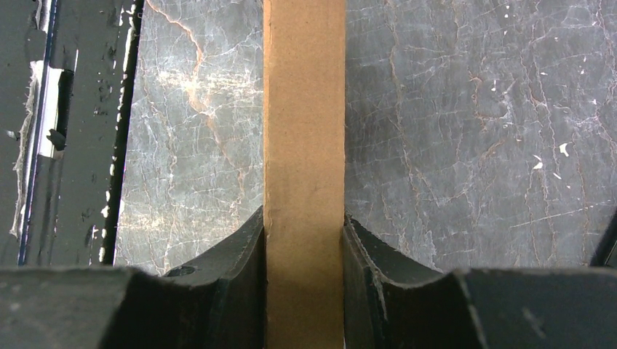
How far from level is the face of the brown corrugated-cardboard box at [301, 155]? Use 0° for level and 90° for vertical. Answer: 14°
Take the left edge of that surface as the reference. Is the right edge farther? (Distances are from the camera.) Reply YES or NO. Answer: YES
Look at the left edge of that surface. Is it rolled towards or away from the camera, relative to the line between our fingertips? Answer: Towards the camera
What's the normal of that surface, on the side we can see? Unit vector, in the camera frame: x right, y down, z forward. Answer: x=0.27, y=0.02, z=-0.96
